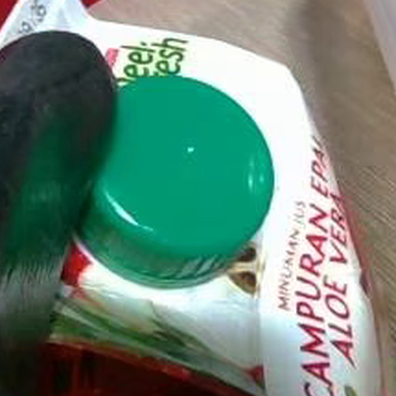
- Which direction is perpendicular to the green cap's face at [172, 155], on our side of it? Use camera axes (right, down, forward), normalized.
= (0.11, -0.53, -0.84)
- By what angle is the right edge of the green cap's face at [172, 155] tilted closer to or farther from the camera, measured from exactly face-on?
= farther from the camera by 6 degrees
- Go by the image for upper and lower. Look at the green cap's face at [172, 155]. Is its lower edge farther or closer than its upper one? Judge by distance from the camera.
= closer
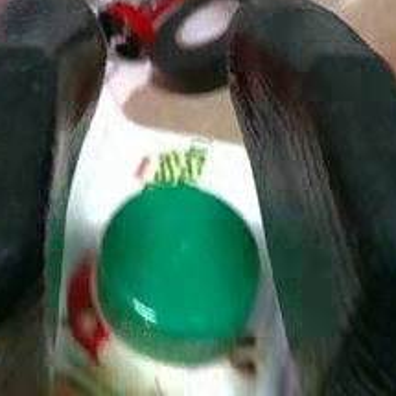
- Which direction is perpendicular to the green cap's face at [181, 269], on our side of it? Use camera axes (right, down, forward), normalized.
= (0.12, -0.54, -0.83)
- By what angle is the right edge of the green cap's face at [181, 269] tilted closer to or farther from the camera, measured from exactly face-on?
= farther from the camera by 7 degrees
